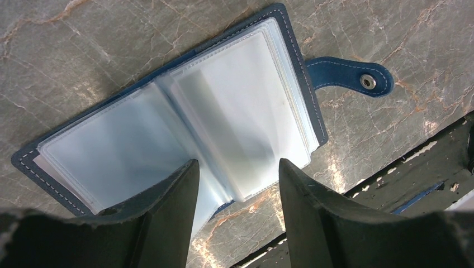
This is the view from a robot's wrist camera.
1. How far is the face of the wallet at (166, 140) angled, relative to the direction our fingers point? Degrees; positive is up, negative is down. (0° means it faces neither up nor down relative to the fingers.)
29
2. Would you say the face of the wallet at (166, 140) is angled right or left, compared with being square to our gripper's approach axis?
Right
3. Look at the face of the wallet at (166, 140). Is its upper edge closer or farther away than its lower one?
Closer
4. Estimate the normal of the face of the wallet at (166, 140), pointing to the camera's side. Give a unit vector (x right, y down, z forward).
(0.24, 0.34, -0.91)
